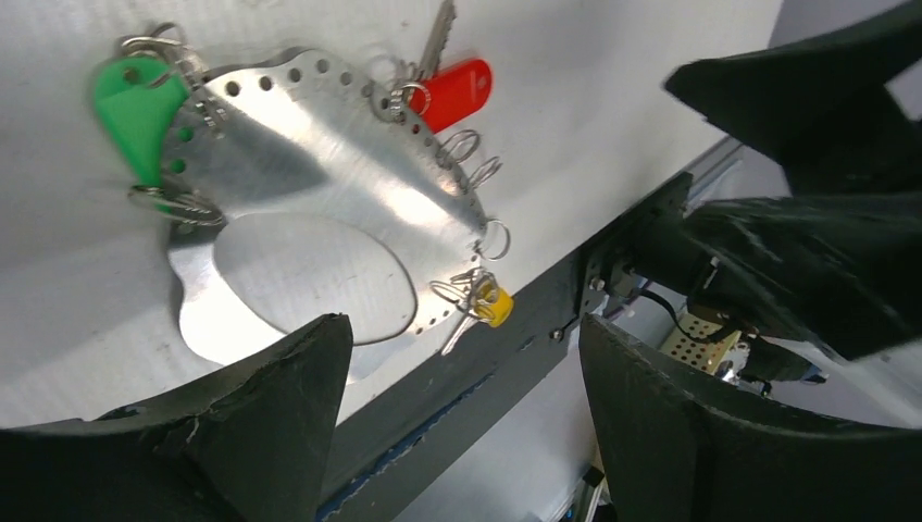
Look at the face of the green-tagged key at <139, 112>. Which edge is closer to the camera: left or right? Left
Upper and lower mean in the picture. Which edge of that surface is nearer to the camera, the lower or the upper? Upper
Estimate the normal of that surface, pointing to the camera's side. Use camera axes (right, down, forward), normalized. x=0.75, y=0.36, z=-0.56
